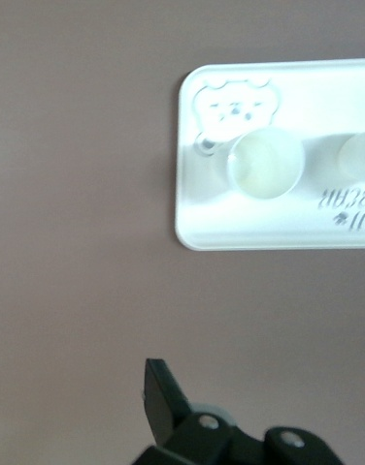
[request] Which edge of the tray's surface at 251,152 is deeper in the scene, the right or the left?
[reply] The right edge.
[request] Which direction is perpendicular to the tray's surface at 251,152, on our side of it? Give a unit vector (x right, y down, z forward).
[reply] (0.27, 0.17, -0.95)
